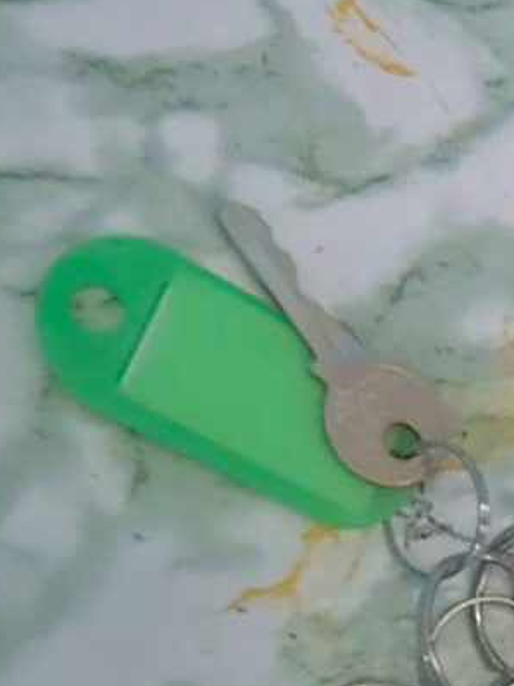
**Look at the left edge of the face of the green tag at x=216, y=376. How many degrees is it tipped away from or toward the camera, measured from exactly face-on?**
toward by 2 deg

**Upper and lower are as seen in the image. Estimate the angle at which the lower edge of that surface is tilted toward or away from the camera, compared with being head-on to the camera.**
toward by 15 deg

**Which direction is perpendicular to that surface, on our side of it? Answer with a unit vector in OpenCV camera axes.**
(0.06, -0.28, -0.96)

